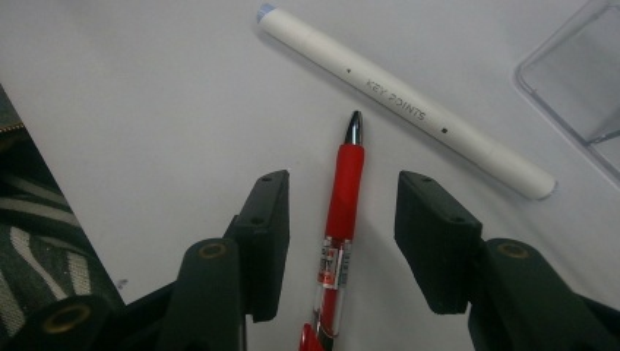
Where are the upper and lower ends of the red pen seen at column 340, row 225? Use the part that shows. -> column 357, row 111 and column 321, row 349
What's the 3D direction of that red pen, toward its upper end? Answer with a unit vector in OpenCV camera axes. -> (0.17, -0.97, 0.15)
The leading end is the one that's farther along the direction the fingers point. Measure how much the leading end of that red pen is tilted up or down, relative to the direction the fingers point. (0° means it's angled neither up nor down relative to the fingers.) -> up by 63 deg
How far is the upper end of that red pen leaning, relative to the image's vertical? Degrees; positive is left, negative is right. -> -9
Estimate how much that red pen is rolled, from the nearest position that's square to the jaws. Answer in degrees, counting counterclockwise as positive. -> -10
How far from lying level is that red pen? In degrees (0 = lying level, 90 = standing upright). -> 1 deg
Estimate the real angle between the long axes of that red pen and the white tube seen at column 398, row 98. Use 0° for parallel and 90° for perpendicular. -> 64 deg
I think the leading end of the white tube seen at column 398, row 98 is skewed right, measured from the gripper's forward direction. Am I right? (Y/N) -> N
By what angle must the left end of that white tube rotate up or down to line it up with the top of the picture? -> turn it down by 32 deg
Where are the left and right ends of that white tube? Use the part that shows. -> column 258, row 12 and column 550, row 193
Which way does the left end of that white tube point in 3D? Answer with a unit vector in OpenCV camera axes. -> (-0.81, -0.57, 0.16)
